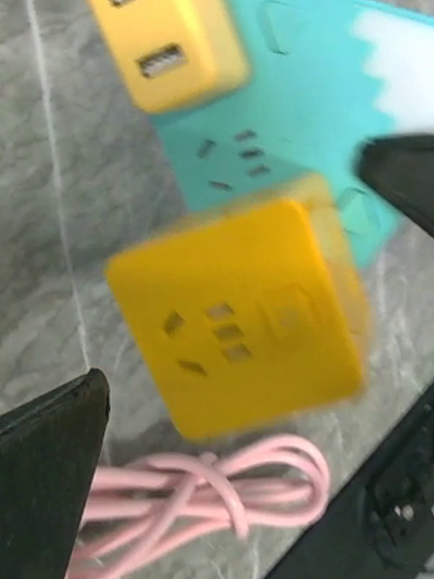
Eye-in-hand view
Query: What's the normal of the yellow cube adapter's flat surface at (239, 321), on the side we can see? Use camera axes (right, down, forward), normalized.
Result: x=-0.23, y=0.31, z=-0.92
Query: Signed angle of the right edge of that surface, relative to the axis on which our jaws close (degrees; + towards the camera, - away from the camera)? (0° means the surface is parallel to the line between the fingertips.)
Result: 6
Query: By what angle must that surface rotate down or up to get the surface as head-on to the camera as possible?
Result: turn it 22° up
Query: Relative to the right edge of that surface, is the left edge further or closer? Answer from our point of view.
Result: further
